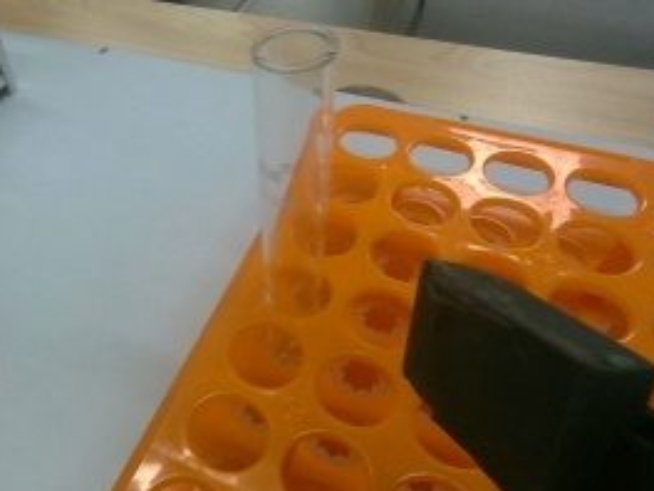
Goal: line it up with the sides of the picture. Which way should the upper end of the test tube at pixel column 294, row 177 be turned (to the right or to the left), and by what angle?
turn it left by 1 degree
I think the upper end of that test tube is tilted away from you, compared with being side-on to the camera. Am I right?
nope
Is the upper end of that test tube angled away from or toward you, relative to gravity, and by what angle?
toward by 1 degree
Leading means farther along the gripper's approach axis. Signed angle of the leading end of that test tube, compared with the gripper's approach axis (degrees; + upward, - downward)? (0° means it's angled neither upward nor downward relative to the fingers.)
-54
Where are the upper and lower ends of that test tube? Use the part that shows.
column 296, row 25 and column 291, row 313
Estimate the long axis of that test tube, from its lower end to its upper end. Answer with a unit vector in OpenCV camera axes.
x=0.05, y=-0.66, z=-0.75
